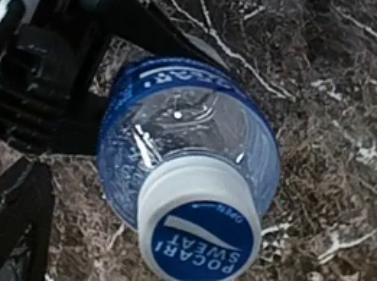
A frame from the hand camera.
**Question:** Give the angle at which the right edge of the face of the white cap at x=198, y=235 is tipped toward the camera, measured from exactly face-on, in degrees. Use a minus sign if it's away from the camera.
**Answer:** -5

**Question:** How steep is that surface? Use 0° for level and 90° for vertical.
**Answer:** 48 degrees

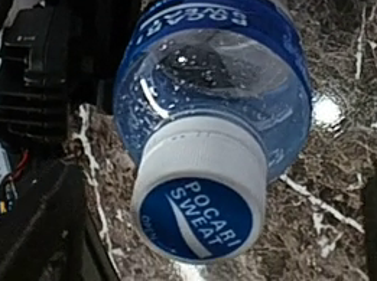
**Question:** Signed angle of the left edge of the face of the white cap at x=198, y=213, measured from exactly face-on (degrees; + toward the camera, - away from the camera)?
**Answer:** -7

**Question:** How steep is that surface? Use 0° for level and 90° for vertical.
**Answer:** 50 degrees

